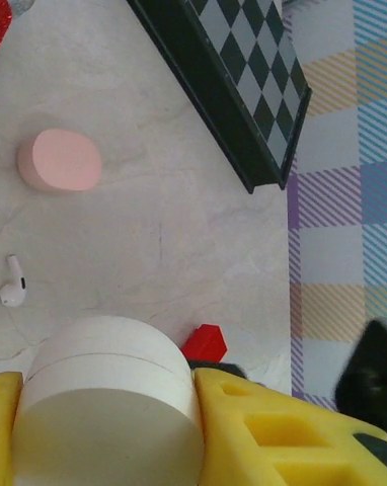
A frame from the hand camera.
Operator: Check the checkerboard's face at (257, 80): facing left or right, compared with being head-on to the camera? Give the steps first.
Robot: Normal (right, down, forward): (0.83, -0.03, -0.56)
Result: right
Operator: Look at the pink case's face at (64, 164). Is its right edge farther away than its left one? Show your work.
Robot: Normal (right, down, forward): (0.83, -0.04, -0.56)
Result: yep
